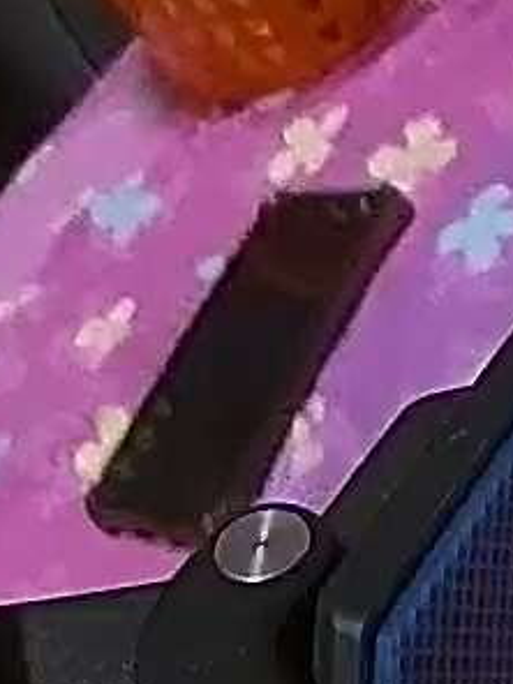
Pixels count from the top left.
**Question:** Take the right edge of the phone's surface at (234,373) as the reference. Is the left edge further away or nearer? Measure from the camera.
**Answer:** Further away.

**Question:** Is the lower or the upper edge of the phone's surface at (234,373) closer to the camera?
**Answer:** Lower.

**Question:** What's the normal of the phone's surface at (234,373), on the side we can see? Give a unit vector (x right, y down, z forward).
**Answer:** (-0.57, -0.66, -0.50)

